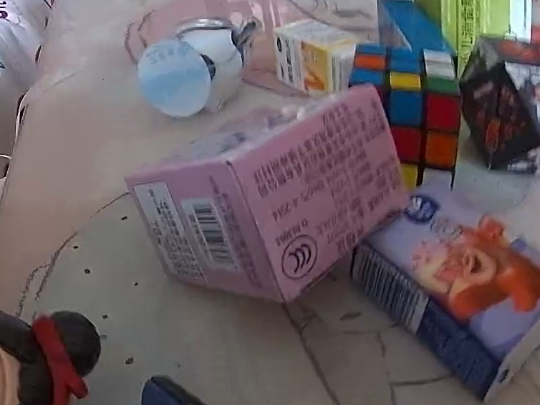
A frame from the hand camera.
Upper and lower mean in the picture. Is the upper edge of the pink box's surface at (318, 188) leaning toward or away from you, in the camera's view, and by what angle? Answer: away from me by 2 degrees
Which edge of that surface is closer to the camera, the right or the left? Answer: the left edge
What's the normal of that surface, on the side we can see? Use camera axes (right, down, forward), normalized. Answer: [0.62, -0.01, -0.78]
